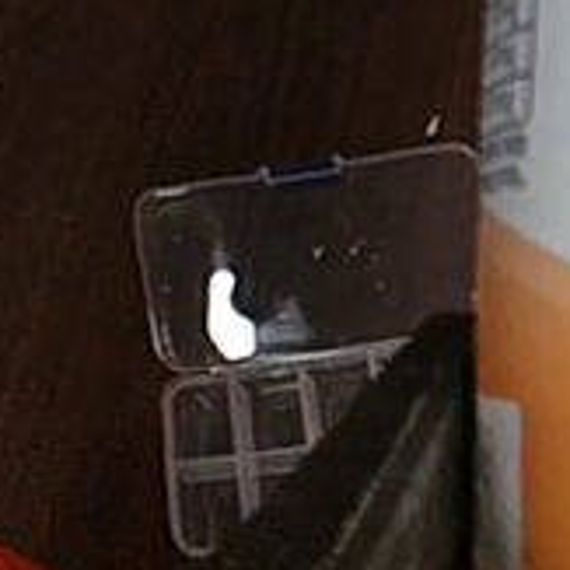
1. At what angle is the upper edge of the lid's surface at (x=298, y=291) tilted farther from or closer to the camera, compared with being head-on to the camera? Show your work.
Normal (right, down, forward): (-0.22, -0.33, -0.92)
Result: Farther by 19 degrees
